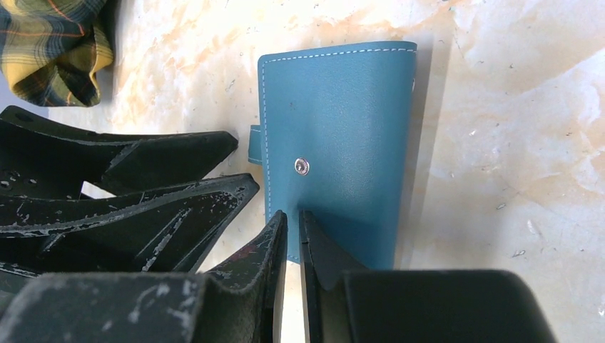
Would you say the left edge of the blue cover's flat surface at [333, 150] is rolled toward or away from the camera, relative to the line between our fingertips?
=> away
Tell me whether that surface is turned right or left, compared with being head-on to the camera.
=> left
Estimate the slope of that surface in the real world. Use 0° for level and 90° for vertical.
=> 7°
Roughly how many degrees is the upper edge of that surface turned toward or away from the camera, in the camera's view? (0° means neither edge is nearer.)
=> toward by 7°
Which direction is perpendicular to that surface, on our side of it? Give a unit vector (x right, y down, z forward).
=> (-0.61, 0.16, -0.78)
